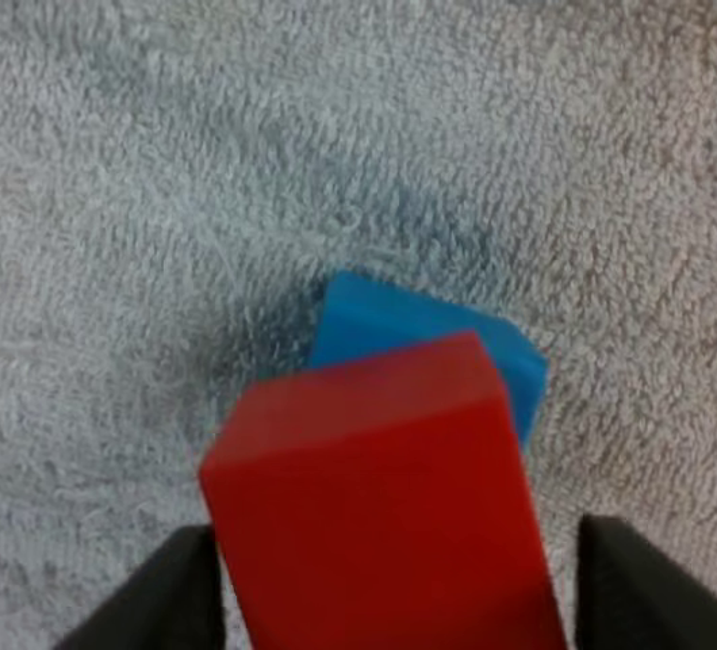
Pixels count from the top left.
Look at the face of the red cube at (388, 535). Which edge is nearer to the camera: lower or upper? upper
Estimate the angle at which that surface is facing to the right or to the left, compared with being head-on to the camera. 3° right
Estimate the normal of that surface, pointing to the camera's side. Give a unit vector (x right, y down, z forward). x=0.02, y=0.21, z=-0.98
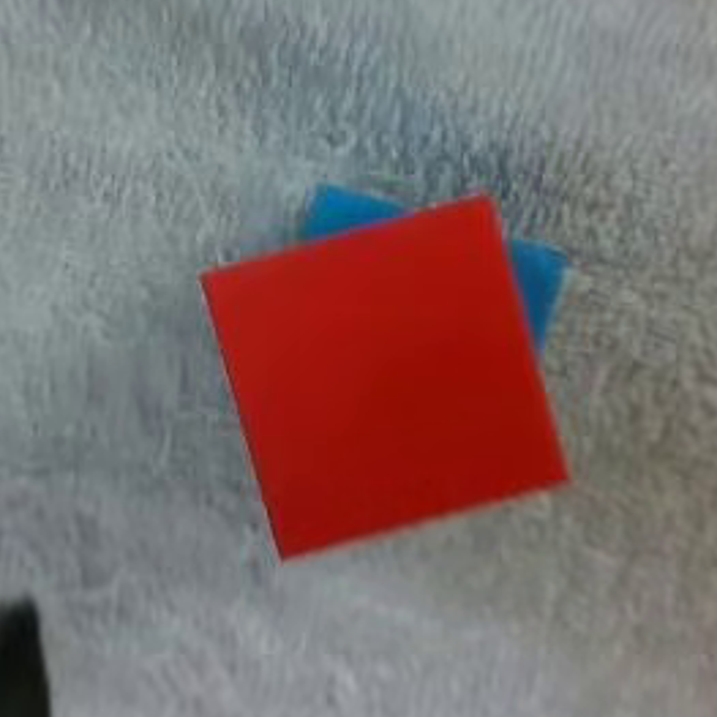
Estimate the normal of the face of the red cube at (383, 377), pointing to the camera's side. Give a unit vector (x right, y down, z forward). x=0.03, y=0.11, z=-0.99
